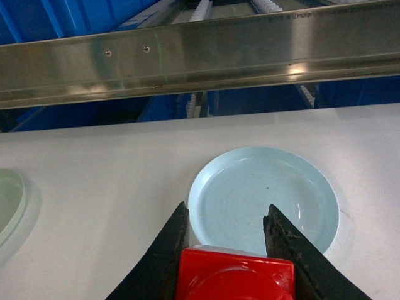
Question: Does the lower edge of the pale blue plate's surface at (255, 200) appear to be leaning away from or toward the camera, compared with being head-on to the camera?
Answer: toward

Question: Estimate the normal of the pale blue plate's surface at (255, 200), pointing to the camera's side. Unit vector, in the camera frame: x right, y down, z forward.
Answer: (-0.13, -0.69, -0.71)

